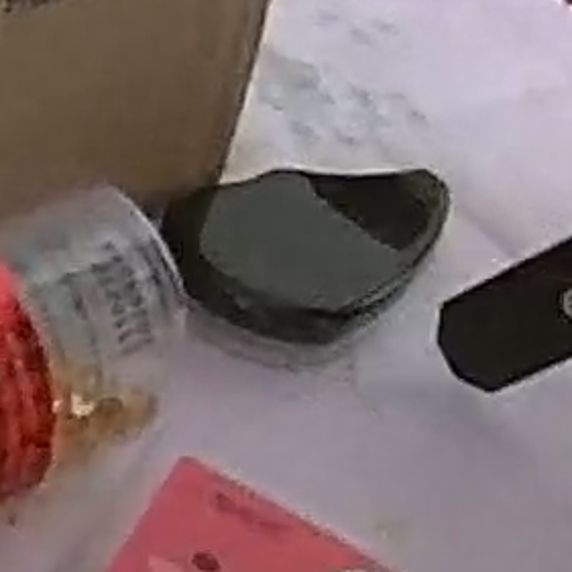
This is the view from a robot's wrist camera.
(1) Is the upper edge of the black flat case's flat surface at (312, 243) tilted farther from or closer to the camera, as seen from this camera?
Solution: Farther.
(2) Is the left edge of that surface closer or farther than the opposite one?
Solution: Closer.
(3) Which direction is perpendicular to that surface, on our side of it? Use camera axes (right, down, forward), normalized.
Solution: [0.37, -0.74, -0.56]
